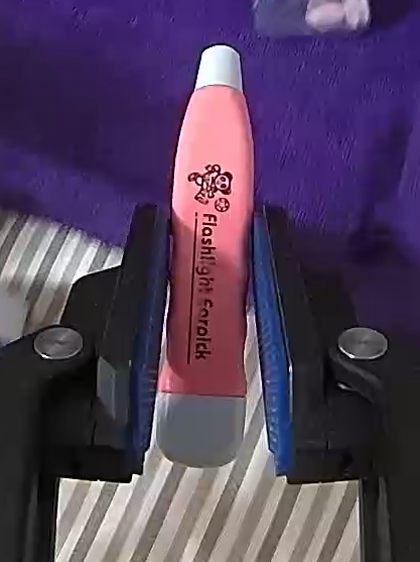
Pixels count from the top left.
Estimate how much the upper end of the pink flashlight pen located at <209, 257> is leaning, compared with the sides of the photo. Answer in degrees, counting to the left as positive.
-3
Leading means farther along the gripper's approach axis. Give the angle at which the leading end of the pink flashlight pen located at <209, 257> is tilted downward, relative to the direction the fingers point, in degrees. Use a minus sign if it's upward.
-46
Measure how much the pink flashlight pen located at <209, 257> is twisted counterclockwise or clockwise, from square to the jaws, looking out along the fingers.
CW by 4°
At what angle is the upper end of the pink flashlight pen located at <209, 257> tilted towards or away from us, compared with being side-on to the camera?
away by 13°
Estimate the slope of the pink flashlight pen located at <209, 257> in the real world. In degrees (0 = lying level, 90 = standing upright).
5°
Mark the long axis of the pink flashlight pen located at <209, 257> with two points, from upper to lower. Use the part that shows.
<221, 45> and <197, 467>
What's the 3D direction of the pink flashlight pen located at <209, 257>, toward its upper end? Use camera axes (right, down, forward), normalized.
(0.05, -0.98, 0.17)
